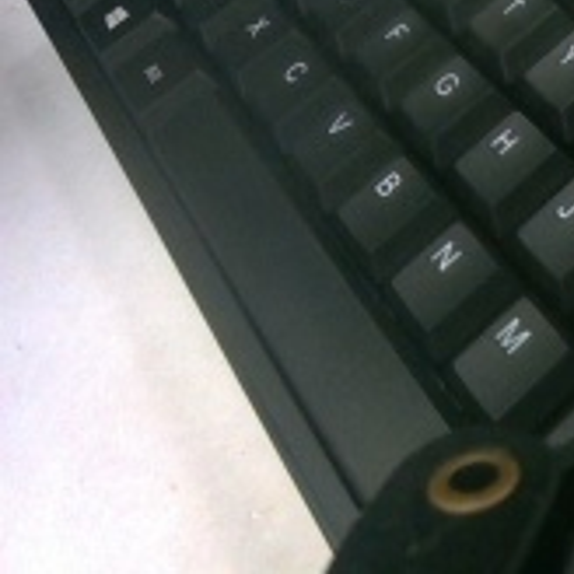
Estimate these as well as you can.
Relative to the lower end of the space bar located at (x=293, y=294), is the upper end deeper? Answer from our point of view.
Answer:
Yes
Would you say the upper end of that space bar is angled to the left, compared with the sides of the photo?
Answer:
Yes
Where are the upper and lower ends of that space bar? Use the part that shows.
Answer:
(x=171, y=108) and (x=408, y=467)
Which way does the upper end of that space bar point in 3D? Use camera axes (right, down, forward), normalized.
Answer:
[-0.39, -0.64, 0.66]
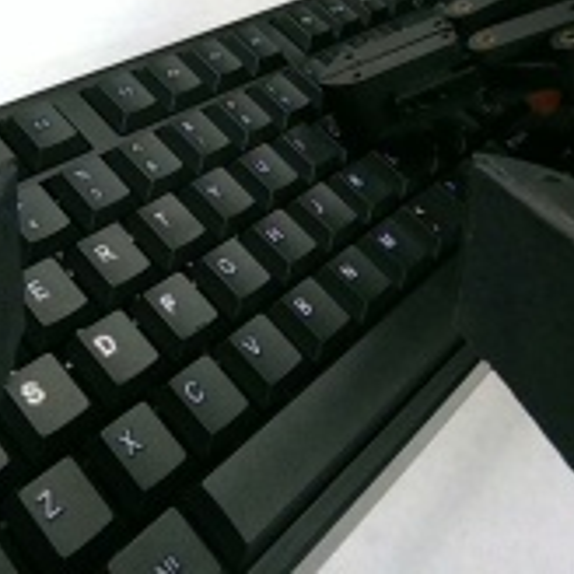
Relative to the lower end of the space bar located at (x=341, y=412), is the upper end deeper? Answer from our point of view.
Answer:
Yes
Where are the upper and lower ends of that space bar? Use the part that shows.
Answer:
(x=465, y=285) and (x=211, y=543)
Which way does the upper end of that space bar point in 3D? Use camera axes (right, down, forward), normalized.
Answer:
[0.60, -0.46, 0.65]
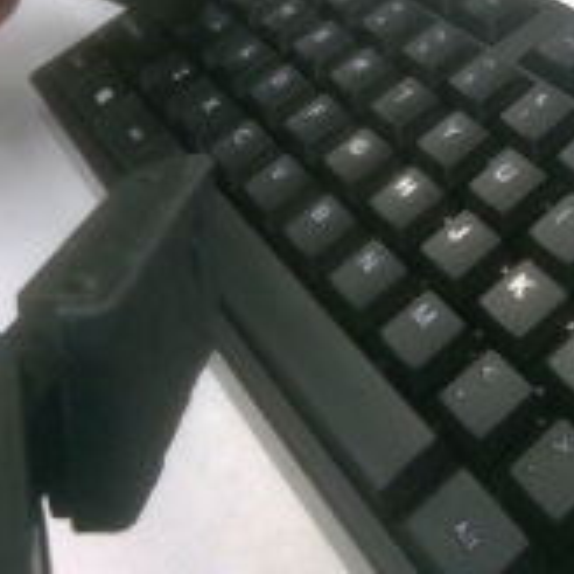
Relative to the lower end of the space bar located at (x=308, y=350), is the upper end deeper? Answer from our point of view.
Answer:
Yes
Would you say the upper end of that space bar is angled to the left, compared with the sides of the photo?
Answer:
Yes
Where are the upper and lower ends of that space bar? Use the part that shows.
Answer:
(x=208, y=217) and (x=415, y=490)
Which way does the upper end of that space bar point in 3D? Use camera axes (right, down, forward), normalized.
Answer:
[-0.50, -0.62, 0.60]
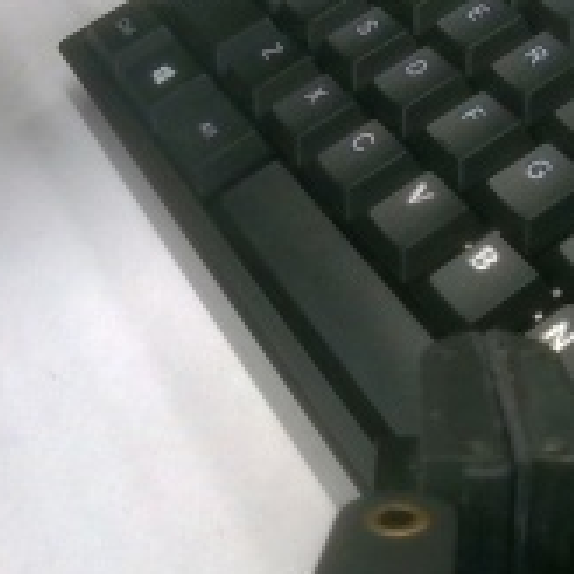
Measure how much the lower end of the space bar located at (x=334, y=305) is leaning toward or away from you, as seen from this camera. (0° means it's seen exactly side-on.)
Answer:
38 deg toward me
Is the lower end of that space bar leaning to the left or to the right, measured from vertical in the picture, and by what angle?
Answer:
35 deg to the right
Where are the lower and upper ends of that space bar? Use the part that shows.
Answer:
(x=420, y=428) and (x=246, y=178)
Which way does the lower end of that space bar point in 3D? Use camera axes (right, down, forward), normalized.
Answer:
[0.42, 0.65, -0.63]
